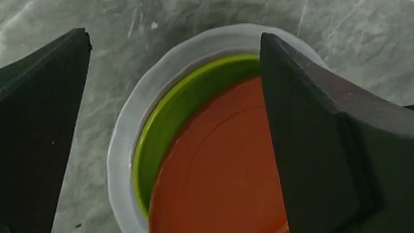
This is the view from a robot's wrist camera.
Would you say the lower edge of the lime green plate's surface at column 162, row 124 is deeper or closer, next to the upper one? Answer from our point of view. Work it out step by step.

Normal (right, down, forward): [0.43, 0.44, -0.79]
Result: Deeper

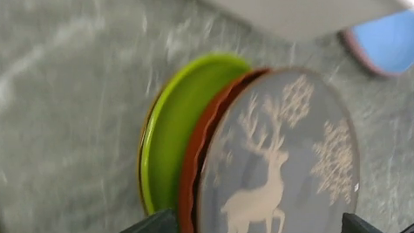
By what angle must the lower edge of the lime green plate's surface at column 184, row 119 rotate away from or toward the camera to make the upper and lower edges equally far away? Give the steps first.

Normal (right, down, forward): [0.70, -0.02, -0.71]
Result: Turn it 2 degrees away from the camera

